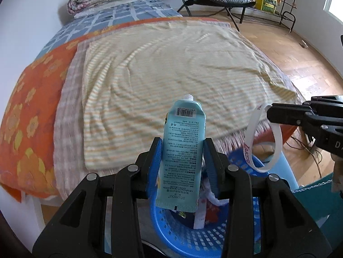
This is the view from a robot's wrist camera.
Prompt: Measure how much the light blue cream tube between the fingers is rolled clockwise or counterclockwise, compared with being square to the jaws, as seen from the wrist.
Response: Clockwise by 9 degrees.

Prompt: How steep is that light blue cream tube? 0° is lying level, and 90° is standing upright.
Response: 14 degrees.

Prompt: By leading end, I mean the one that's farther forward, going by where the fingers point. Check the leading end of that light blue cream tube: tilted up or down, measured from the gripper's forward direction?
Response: Up.

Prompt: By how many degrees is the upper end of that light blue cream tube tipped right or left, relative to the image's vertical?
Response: Right by 7 degrees.

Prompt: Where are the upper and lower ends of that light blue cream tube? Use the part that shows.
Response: 189,94 and 174,210

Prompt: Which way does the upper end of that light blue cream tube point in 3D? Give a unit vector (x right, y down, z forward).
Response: [0.15, -0.97, 0.21]

